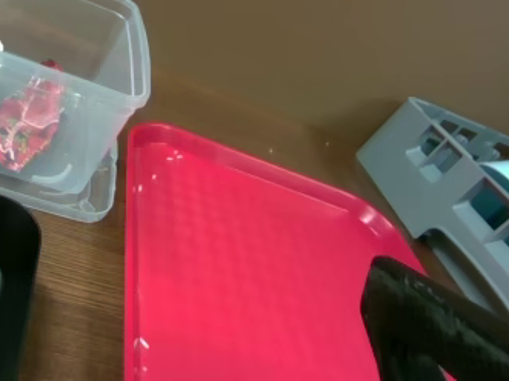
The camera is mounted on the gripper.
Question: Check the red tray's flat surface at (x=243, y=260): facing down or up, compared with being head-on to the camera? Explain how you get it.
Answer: Normal (right, down, forward): [0.51, -0.71, -0.48]
Result: up

